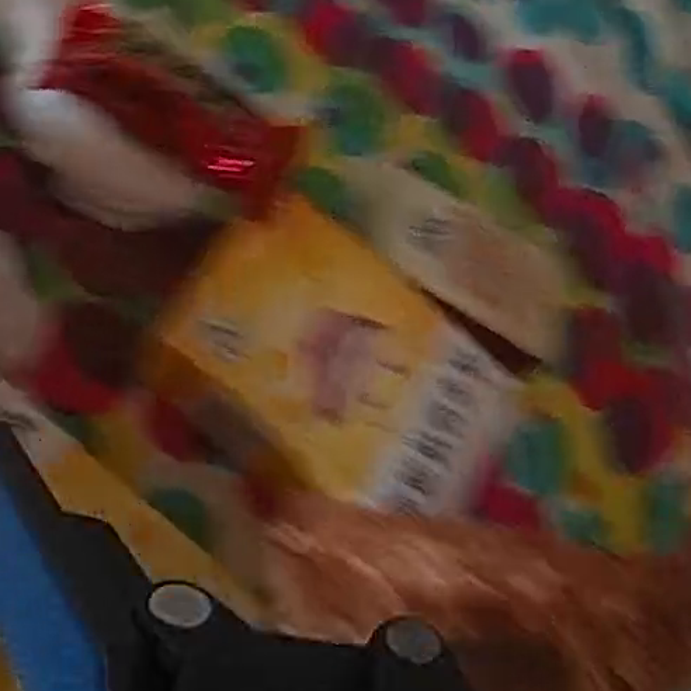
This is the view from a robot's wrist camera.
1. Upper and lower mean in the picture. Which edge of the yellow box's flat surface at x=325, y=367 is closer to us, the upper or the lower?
Lower
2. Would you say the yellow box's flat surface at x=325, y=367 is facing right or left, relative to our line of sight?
Right
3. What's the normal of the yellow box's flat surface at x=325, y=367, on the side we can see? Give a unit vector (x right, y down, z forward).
(0.43, -0.24, -0.87)
